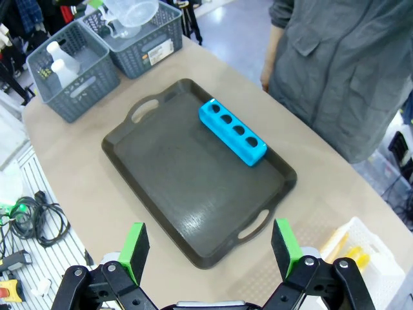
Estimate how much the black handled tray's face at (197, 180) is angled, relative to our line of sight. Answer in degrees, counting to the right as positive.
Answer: -6
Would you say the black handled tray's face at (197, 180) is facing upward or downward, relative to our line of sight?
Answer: Up
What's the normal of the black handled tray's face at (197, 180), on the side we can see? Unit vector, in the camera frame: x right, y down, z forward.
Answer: x=-0.06, y=-0.39, z=-0.92
